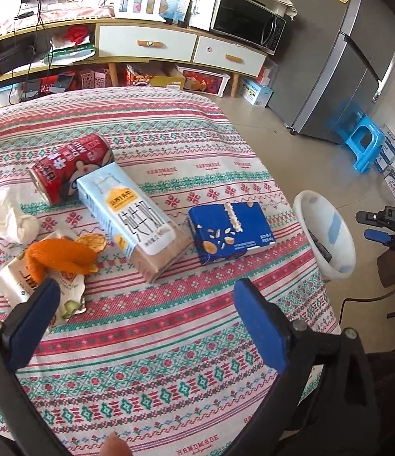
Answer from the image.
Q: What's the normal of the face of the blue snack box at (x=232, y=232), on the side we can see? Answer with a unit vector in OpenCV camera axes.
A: (0.30, -0.50, -0.82)
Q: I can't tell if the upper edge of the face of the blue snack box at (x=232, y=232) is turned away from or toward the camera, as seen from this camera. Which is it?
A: Away
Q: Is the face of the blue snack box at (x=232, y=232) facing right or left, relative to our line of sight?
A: Right
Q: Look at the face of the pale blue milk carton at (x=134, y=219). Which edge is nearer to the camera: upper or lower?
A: Lower
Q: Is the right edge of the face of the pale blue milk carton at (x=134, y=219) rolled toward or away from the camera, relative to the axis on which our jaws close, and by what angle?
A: Away by 8 deg
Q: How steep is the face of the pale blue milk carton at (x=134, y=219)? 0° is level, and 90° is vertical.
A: 0 deg
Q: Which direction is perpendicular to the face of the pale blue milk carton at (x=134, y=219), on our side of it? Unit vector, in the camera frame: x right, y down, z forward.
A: (0.35, -0.48, -0.81)
